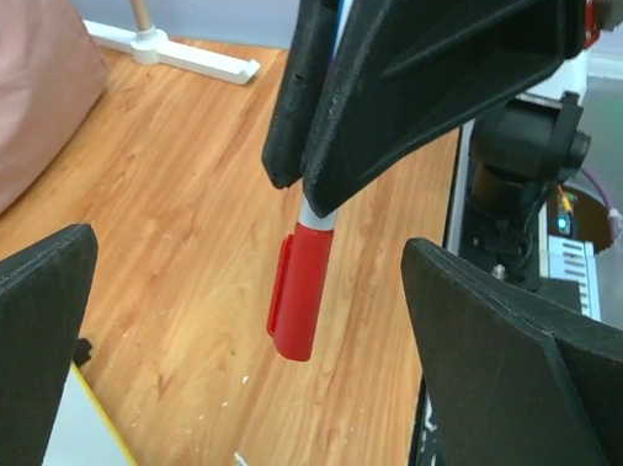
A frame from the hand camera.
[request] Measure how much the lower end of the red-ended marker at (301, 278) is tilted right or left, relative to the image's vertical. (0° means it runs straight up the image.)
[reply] 11° left
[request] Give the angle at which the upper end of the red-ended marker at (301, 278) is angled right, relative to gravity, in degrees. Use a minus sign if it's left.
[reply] 13
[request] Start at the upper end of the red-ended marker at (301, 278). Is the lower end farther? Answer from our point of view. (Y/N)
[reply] Y
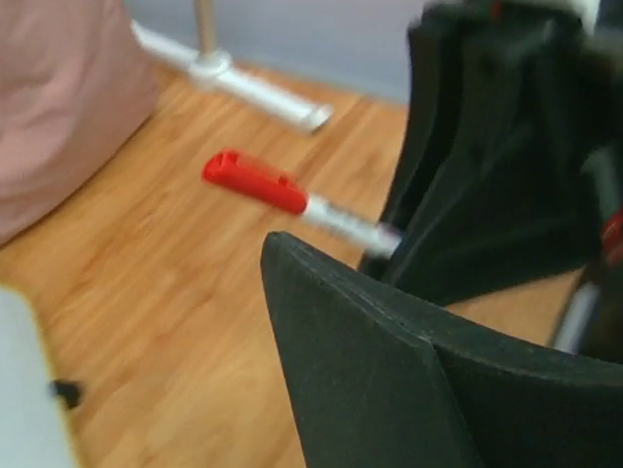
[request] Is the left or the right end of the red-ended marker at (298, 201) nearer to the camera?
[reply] the left end
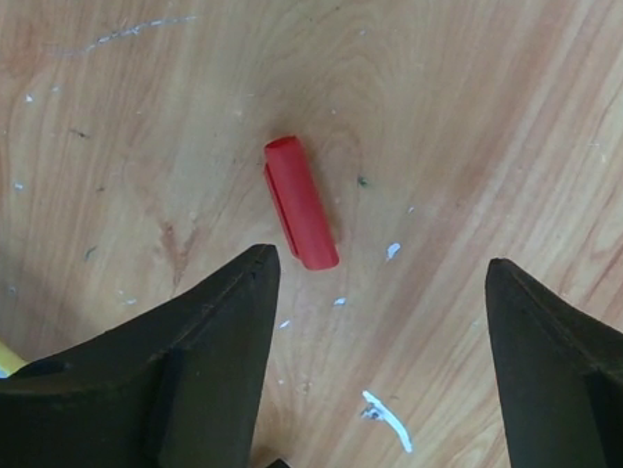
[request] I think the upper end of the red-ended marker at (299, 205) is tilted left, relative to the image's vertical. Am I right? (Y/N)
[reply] Y
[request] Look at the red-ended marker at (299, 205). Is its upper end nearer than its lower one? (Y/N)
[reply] Y
